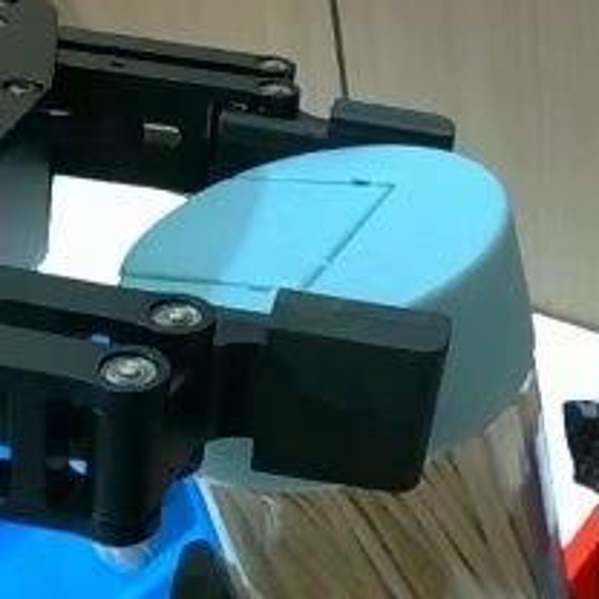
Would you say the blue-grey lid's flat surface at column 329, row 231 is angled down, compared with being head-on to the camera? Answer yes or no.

No

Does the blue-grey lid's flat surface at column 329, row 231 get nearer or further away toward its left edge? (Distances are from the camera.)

Further away

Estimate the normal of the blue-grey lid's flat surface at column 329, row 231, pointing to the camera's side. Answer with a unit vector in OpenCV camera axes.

[-0.14, -0.84, -0.53]

